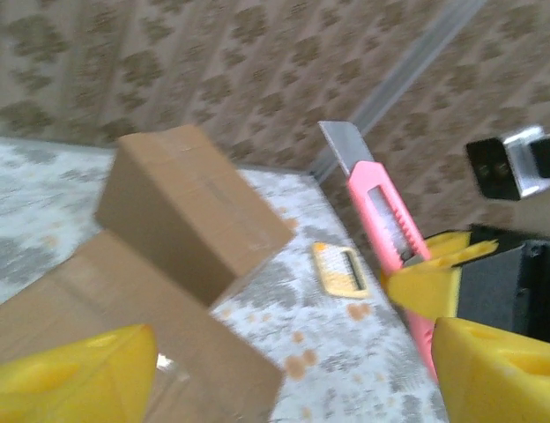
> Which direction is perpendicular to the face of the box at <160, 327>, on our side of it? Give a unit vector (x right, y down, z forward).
x=0.54, y=-0.62, z=-0.57
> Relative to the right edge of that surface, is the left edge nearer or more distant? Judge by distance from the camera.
nearer
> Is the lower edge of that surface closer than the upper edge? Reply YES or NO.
YES
